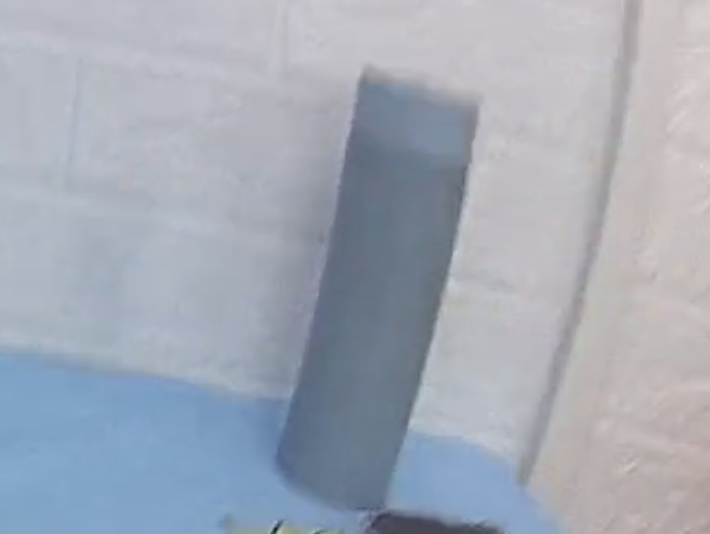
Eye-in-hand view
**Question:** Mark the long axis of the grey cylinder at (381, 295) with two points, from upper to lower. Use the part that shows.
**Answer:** (414, 84) and (331, 503)

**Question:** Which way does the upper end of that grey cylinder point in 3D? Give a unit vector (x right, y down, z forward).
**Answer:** (0.22, -0.96, -0.20)

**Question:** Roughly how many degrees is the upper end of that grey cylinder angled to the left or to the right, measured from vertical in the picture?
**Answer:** 11 deg to the right

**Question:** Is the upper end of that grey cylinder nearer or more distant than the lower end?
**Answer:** Nearer

